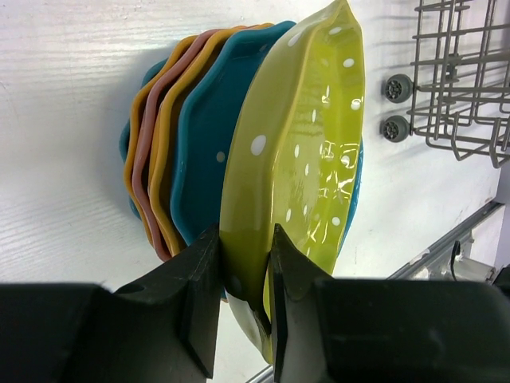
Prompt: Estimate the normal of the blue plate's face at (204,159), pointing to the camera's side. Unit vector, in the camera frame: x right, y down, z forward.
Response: x=0.55, y=0.16, z=-0.82

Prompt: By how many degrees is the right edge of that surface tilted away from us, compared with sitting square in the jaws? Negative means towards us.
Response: 34

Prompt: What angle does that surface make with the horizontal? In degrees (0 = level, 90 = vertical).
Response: 6°.

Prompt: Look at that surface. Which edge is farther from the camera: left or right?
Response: Right.

